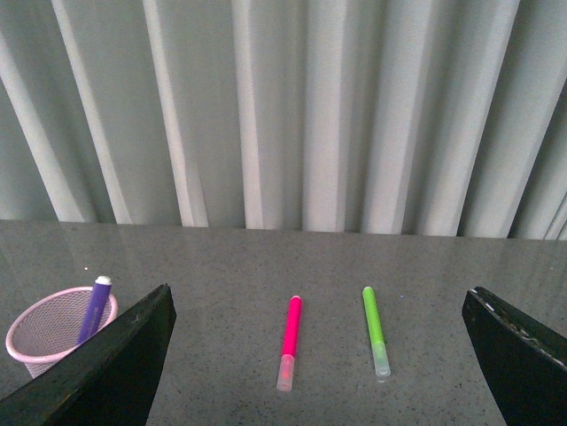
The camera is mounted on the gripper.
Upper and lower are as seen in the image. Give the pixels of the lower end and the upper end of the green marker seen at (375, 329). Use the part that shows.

(383, 376) and (367, 286)

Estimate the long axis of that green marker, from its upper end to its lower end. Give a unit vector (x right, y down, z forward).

[-0.08, 0.50, -0.87]

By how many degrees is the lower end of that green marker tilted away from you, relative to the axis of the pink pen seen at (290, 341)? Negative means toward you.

-1

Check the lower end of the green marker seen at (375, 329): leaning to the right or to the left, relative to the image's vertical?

Right

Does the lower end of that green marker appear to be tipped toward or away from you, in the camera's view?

Toward

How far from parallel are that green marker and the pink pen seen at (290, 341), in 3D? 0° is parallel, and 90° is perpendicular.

4°

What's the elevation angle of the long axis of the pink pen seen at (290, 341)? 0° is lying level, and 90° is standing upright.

4°

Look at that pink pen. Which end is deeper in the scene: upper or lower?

Upper

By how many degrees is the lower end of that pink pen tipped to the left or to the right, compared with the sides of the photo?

8° left

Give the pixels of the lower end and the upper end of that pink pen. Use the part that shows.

(283, 391) and (296, 295)

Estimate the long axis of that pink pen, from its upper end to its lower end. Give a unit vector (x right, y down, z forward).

[-0.13, 0.53, -0.84]

